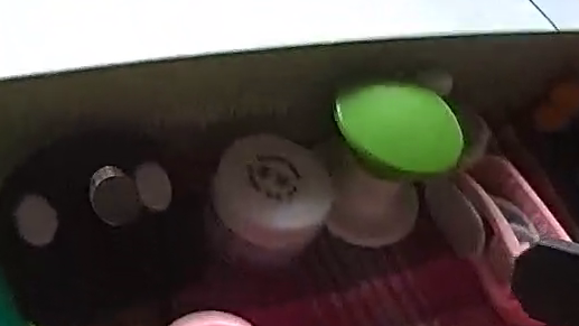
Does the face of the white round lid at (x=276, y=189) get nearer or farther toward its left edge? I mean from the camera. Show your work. Normal (right, down, forward): (0.27, -0.62, -0.73)
Result: nearer
